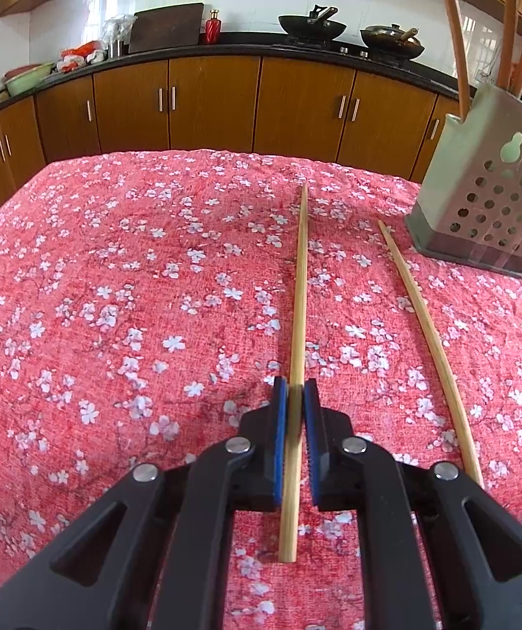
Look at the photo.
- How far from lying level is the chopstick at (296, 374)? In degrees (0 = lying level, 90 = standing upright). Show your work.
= Ends: lower (287, 563); upper (304, 182)
Axis, upper to lower (right, down, forward): (-0.11, 0.78, -0.62)
Up: (0.06, -0.62, -0.78)
Result: 0 degrees
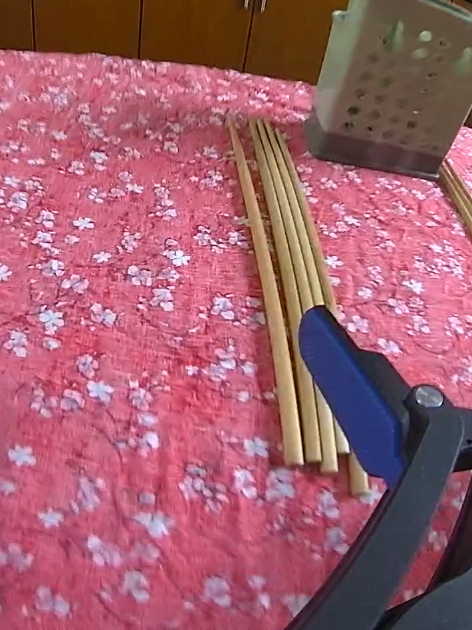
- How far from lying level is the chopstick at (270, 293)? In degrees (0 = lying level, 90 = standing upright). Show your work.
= Ends: upper (230, 120); lower (295, 466)
Axis, lower to upper (right, down, forward): (-0.11, -0.83, 0.54)
Up: (0.24, -0.54, -0.81)
Result: 0 degrees
